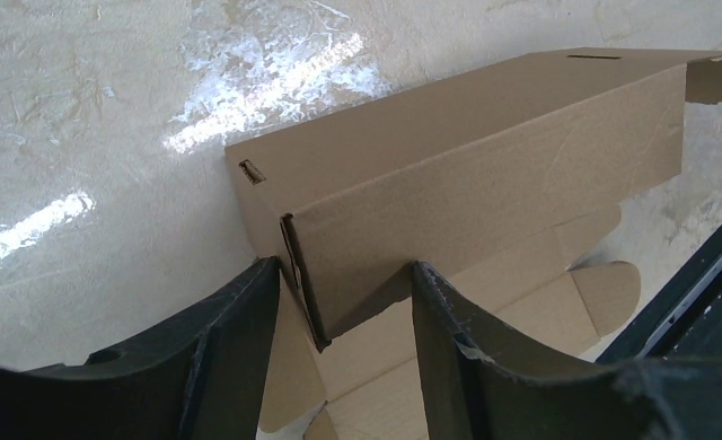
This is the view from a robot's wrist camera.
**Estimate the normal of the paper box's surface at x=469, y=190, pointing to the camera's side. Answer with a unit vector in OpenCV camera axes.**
x=0.38, y=0.28, z=-0.88

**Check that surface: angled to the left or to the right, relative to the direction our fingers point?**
right

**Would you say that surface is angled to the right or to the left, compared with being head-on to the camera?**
right

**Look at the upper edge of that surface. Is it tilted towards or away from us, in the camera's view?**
towards

